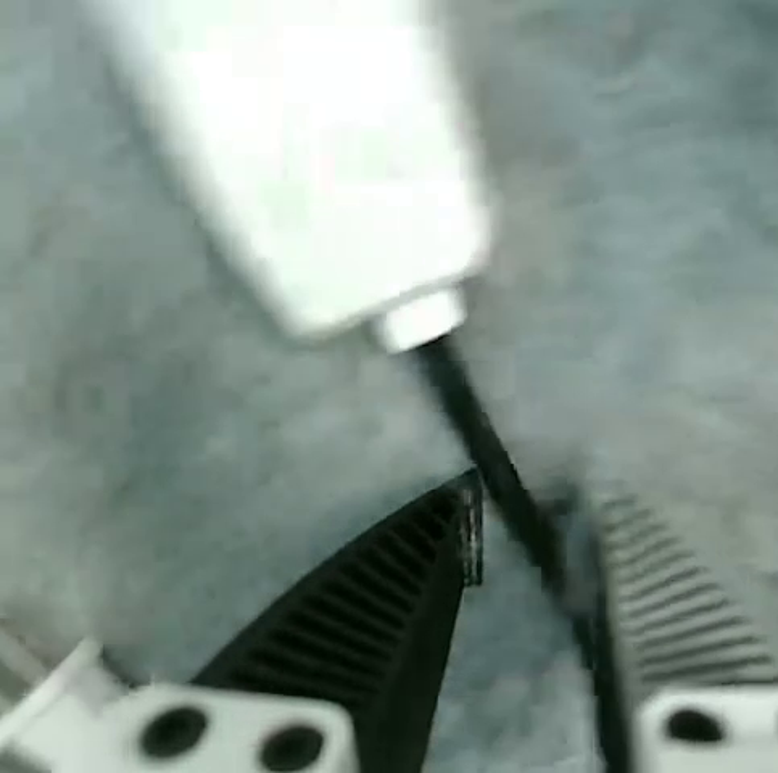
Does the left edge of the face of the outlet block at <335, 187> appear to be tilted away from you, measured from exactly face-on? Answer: yep
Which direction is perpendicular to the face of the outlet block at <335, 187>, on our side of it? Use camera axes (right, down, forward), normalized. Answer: x=-0.16, y=0.36, z=-0.92
